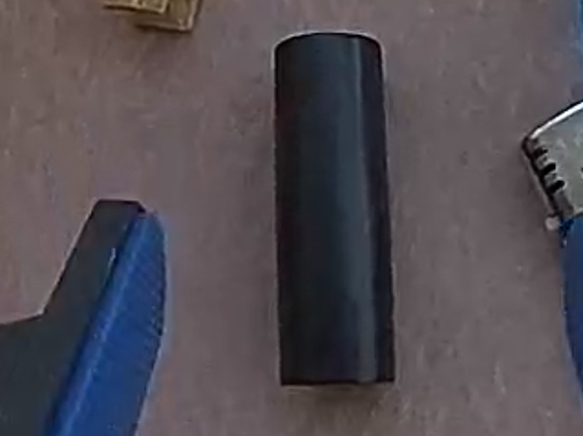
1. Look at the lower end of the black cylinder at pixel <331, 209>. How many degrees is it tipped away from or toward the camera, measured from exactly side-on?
toward the camera by 8°
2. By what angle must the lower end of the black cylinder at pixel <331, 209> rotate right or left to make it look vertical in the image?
0°
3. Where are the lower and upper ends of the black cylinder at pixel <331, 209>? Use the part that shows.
<331, 386> and <331, 31>
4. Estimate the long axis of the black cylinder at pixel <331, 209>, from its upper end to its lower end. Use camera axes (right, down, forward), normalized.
x=-0.01, y=0.99, z=-0.12
